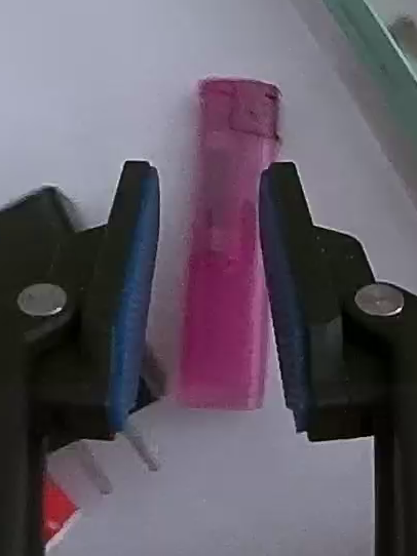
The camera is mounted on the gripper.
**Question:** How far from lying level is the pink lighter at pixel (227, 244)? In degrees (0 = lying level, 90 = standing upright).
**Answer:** 1°

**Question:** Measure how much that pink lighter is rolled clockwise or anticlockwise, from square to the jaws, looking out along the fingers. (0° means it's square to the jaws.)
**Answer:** clockwise by 4°

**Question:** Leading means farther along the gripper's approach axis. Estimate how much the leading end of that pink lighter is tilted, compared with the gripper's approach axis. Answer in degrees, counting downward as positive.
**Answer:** -48

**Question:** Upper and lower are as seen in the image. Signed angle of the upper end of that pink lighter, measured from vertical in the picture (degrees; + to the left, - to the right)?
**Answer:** -3

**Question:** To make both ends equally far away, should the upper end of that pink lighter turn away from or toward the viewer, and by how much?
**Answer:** turn it toward the viewer by 7°

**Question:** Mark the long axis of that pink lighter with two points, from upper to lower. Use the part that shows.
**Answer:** (234, 79) and (218, 408)

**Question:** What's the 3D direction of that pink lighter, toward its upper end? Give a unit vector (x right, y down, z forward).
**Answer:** (0.05, -1.00, 0.05)

